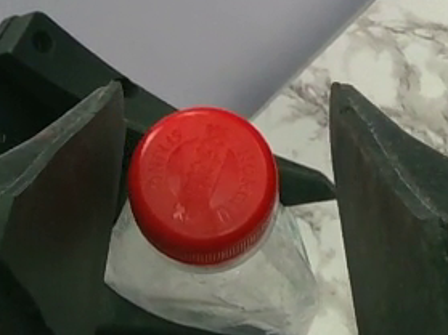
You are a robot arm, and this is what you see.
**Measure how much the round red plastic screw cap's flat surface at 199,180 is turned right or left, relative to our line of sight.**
right by 2°

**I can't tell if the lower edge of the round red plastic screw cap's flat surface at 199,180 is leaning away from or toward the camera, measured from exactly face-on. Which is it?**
toward the camera

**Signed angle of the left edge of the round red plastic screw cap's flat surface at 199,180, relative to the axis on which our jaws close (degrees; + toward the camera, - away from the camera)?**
7

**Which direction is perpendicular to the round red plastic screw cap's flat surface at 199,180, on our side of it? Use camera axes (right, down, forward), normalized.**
(0.07, -0.31, -0.95)

